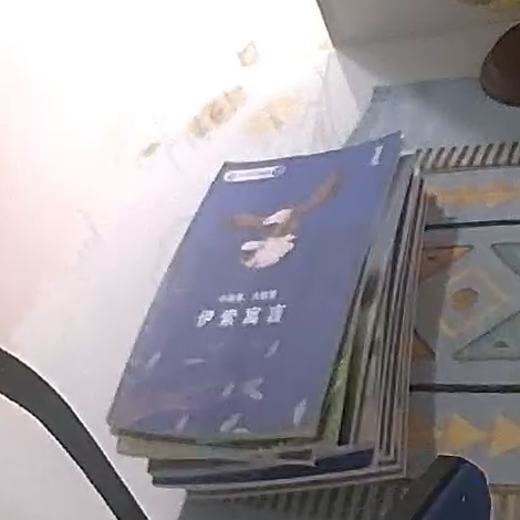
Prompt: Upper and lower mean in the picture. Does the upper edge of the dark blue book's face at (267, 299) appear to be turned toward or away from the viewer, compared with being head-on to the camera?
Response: away from the viewer

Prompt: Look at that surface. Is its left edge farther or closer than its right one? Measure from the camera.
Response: farther

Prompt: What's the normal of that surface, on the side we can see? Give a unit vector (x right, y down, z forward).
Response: [-0.48, -0.67, -0.57]

